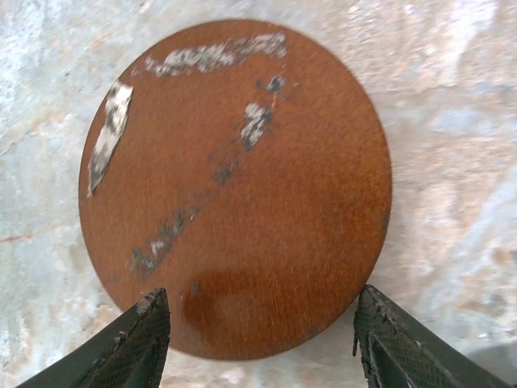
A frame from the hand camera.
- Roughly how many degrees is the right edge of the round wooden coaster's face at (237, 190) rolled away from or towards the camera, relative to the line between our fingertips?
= Towards the camera by 16°
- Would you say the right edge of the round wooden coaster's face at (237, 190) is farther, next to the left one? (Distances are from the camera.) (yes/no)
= No
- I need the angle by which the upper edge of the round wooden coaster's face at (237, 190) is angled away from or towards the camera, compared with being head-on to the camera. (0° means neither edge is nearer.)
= Away from the camera by 3°
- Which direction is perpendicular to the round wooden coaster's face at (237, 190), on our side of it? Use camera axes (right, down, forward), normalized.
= x=-0.29, y=-0.04, z=-0.96
